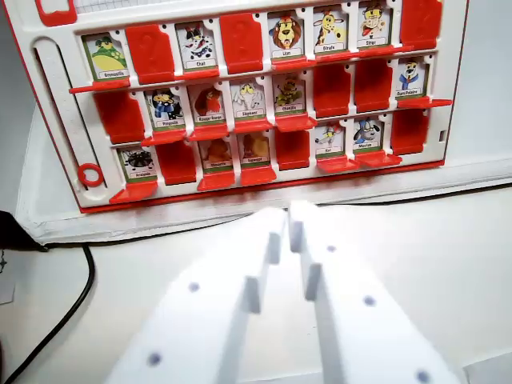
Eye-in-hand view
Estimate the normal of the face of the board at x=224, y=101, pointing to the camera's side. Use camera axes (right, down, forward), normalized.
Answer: x=0.07, y=0.44, z=-0.90
